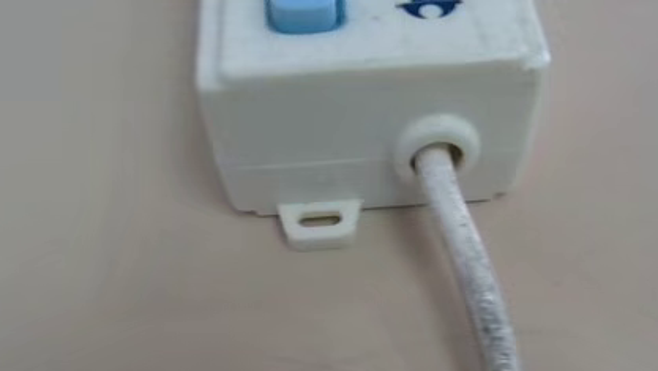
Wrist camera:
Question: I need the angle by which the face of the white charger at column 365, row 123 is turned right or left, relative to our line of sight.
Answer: Right by 3°

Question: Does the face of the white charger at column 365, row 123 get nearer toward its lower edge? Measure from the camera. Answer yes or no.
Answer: No

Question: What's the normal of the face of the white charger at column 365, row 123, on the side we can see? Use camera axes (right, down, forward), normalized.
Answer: [0.01, 0.67, -0.74]

